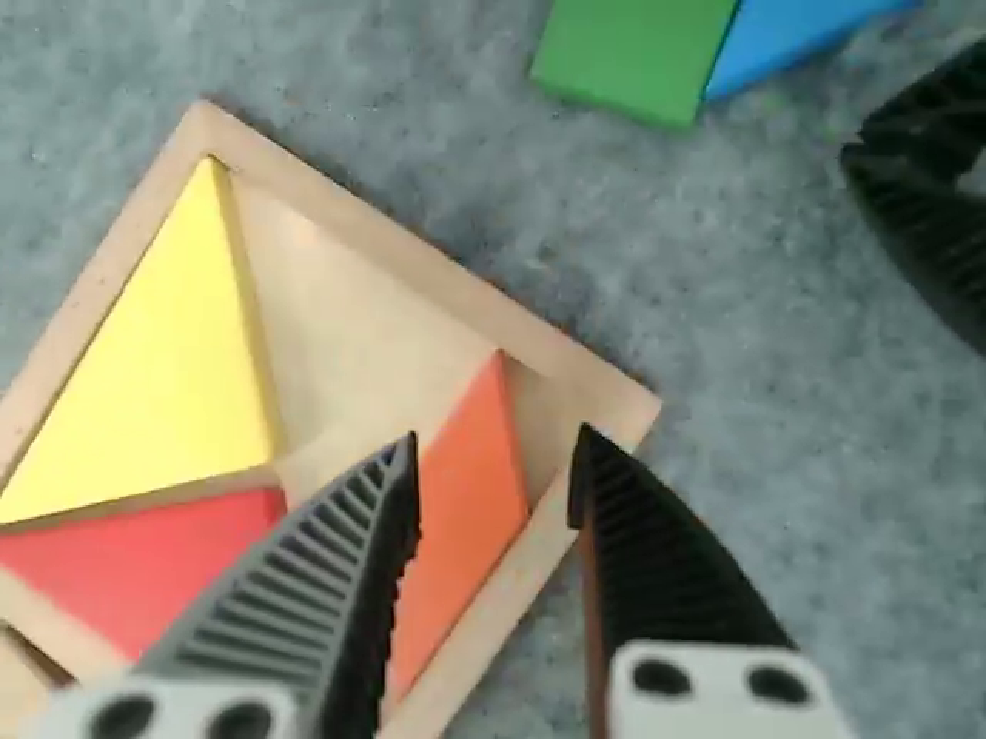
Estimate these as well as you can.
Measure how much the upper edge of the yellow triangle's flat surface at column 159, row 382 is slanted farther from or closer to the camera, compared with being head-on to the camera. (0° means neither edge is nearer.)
4 degrees farther
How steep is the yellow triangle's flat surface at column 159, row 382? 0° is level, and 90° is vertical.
1 degree
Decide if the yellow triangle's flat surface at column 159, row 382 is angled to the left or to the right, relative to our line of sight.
Left
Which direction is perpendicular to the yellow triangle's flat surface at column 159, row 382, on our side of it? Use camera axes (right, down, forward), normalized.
(-0.12, -0.07, -0.99)
